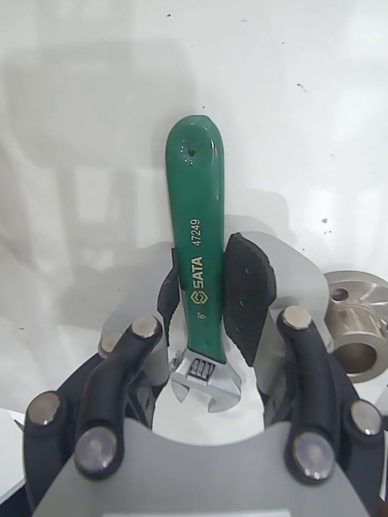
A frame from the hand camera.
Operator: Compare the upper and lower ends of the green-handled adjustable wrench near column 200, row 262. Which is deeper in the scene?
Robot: the lower end
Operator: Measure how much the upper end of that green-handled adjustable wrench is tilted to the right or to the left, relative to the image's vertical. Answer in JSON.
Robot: {"direction": "left", "degrees": 2}
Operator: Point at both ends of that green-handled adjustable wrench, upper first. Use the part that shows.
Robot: column 194, row 115 and column 205, row 412
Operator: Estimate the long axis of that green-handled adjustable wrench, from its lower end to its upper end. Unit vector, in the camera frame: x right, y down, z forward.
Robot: x=-0.04, y=-0.88, z=-0.48
